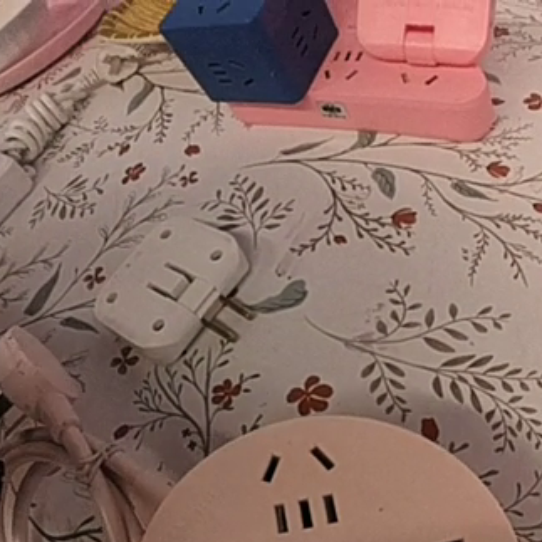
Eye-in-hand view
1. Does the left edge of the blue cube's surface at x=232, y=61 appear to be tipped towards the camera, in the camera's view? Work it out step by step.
Normal (right, down, forward): x=-0.37, y=0.88, z=-0.29
Result: no
